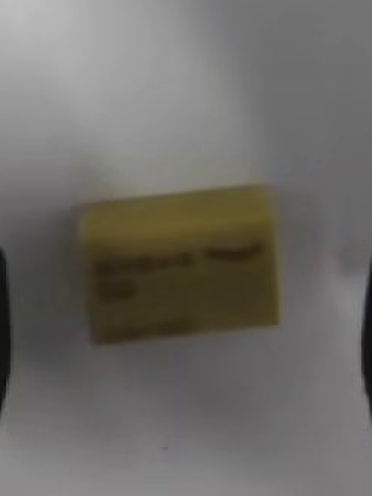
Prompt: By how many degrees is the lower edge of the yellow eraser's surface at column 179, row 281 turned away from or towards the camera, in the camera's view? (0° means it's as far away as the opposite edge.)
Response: 30° away.

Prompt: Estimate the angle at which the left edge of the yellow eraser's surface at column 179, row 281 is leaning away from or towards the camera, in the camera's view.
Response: 6° towards.

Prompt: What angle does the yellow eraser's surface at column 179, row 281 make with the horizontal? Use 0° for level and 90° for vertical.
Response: 1°.

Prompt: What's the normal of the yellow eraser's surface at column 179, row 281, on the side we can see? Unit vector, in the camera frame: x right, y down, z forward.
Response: (0.10, 0.46, -0.88)

